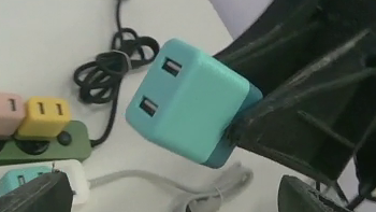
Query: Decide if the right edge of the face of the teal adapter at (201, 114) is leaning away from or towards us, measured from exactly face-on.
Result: Away.
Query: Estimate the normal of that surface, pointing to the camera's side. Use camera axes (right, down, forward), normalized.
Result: x=0.50, y=0.33, z=-0.80
